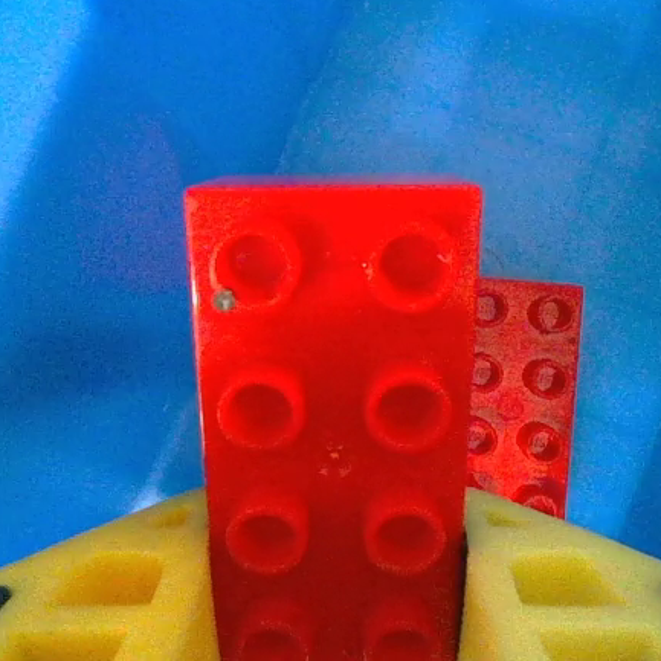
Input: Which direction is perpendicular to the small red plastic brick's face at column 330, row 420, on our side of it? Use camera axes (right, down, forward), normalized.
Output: (0.01, 0.25, -0.97)
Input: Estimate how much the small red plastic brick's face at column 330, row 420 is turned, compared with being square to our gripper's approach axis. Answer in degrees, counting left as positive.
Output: -1
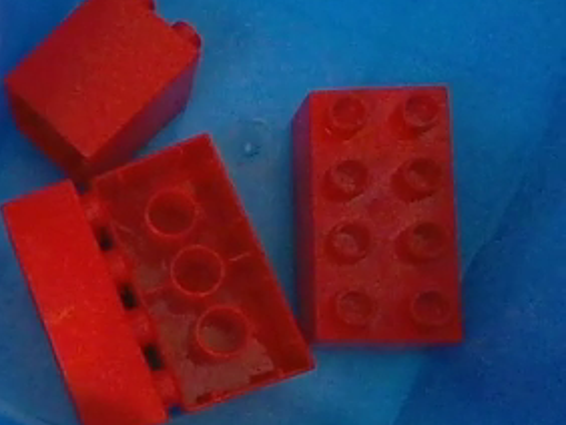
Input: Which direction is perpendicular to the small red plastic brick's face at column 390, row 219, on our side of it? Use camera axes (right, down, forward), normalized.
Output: (0.18, -0.26, -0.95)
